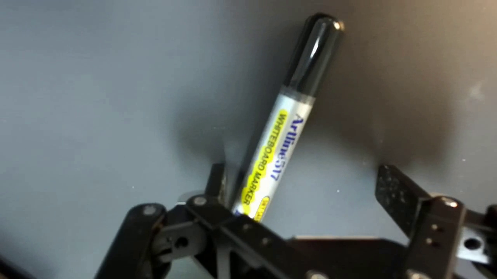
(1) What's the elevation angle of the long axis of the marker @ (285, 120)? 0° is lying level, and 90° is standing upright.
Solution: 4°
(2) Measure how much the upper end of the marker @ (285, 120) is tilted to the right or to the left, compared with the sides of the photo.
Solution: 21° right
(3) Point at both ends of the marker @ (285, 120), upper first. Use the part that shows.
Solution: (326, 14) and (247, 217)
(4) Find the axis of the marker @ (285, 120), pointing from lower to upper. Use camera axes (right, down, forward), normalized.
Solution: x=0.33, y=-0.92, z=-0.22
